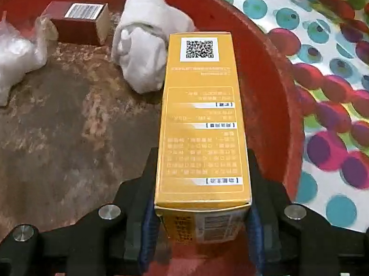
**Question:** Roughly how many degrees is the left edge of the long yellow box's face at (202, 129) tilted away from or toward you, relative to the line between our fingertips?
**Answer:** 1° away.

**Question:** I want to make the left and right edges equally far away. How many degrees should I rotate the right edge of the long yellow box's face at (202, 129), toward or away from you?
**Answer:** Turn it 1° away from me.

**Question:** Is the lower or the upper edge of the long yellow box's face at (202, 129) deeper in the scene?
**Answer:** Upper.

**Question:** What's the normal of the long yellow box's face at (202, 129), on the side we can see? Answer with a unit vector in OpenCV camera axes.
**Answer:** (-0.06, -0.54, -0.84)

